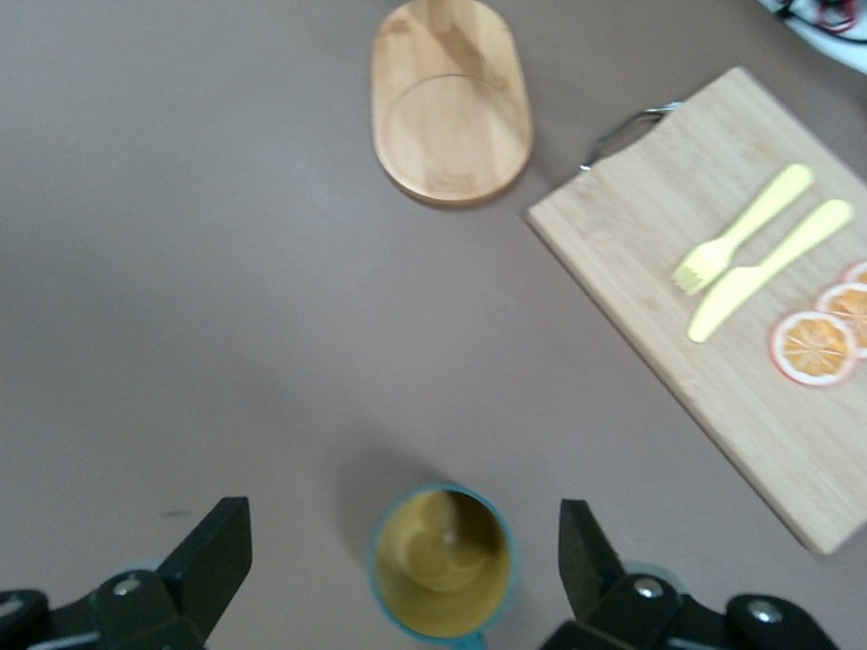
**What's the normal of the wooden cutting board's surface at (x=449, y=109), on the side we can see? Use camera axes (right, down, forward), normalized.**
x=-0.03, y=-0.25, z=-0.97

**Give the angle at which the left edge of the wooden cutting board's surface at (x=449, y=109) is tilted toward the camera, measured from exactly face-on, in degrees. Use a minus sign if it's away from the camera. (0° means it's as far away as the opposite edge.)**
0

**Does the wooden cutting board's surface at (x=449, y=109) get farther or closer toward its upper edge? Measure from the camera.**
farther

